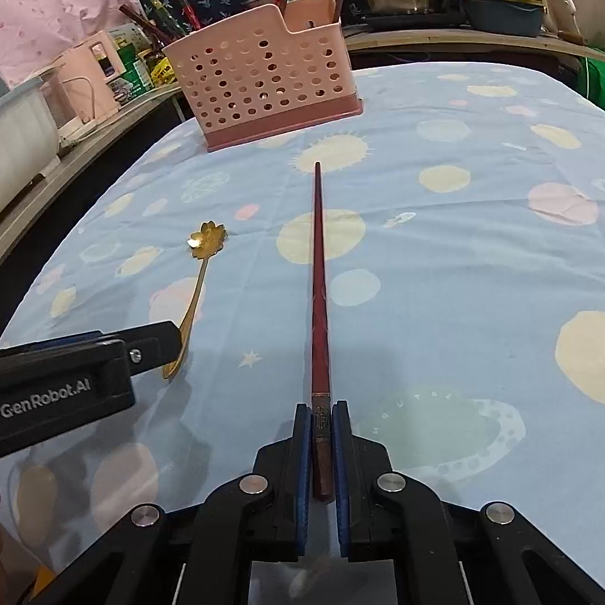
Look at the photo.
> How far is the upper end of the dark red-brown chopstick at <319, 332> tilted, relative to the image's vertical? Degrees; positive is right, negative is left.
-1
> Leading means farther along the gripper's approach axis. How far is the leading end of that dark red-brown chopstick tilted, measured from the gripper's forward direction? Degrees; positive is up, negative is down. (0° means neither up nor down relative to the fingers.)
35
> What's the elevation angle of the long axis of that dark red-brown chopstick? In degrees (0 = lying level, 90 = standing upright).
3°
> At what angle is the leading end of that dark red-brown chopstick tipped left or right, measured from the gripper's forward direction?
left by 1°
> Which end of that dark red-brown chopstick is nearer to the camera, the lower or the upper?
the lower end
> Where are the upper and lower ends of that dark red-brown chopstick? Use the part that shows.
<317, 162> and <322, 501>
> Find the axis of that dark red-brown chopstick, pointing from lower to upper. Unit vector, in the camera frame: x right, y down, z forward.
[0.02, -0.71, 0.70]
